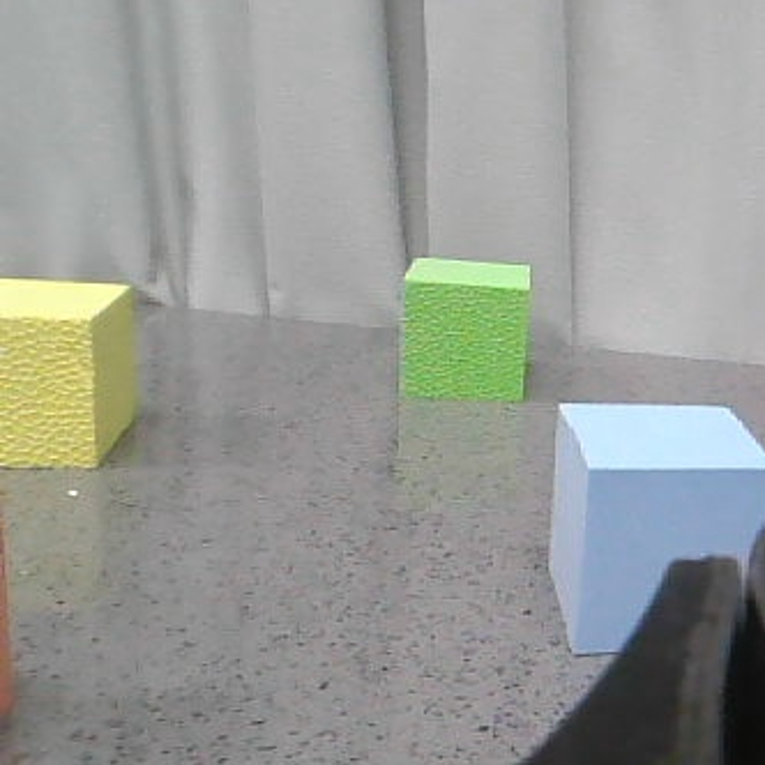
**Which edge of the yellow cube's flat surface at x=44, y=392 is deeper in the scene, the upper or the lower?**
lower

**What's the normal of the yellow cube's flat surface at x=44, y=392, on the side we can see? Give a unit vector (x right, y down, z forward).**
(-0.02, 0.30, -0.95)

